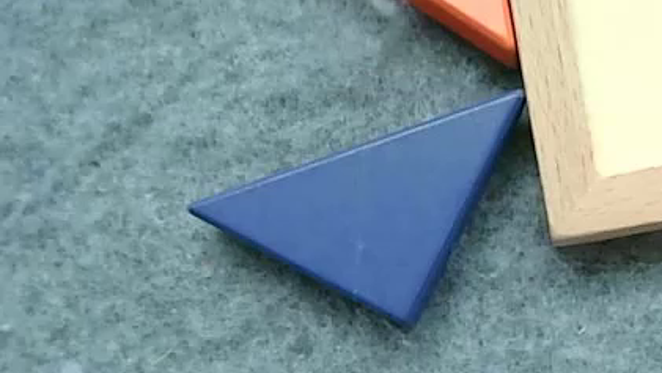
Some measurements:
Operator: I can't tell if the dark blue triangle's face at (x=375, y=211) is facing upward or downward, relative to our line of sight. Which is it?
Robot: up
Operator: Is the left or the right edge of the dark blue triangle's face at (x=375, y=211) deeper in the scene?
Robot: left
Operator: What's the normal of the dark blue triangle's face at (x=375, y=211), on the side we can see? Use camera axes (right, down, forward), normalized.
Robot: x=-0.29, y=-0.23, z=-0.93
